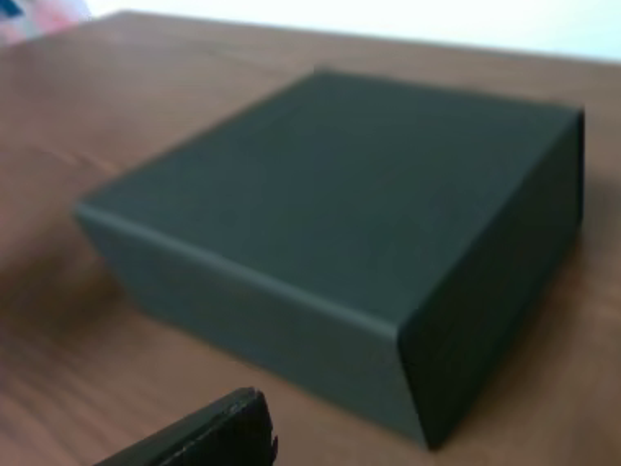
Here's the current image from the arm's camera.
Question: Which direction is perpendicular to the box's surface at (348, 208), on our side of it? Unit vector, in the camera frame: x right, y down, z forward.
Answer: x=-0.28, y=-0.76, z=-0.59

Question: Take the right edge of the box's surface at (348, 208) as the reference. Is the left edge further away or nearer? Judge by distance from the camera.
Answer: Further away

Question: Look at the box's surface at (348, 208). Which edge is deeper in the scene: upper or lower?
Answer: The upper edge

